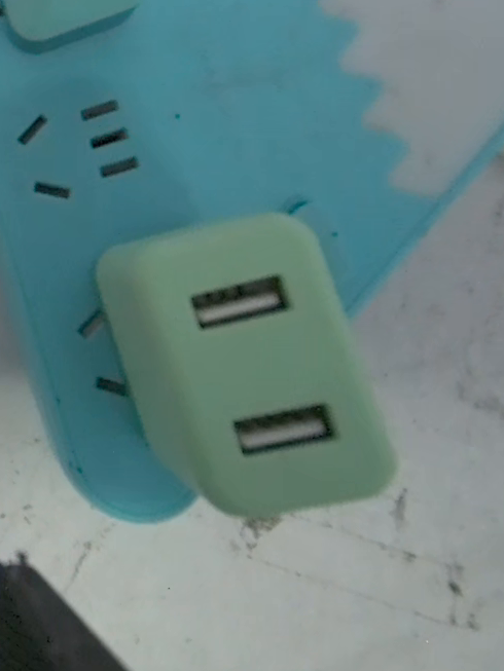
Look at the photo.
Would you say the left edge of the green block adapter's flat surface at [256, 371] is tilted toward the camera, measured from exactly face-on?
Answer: yes
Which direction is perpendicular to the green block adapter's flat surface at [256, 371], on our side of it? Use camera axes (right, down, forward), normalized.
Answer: x=0.31, y=0.06, z=-0.95
